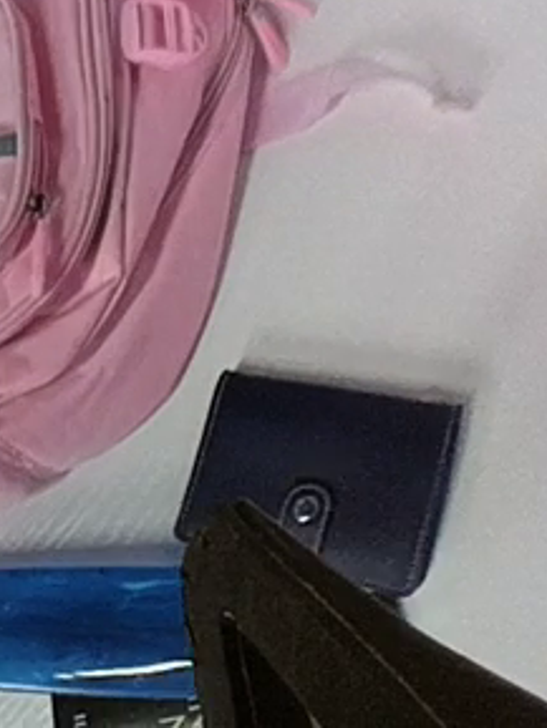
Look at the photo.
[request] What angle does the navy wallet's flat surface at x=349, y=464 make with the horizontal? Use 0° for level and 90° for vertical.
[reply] 5°
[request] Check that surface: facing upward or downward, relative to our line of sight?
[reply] upward
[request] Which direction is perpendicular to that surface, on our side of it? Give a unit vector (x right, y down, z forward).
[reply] x=-0.22, y=-0.26, z=-0.94
